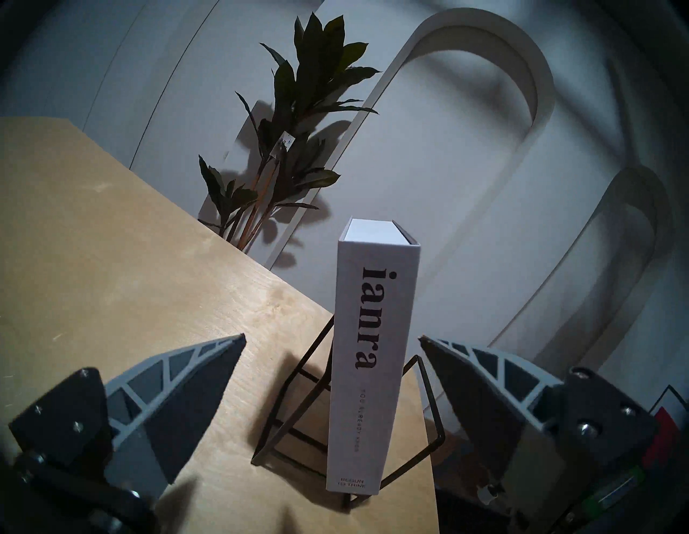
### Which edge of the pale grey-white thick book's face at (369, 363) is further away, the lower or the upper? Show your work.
Normal (right, down, forward): (-0.05, 0.28, -0.96)
Result: Lower

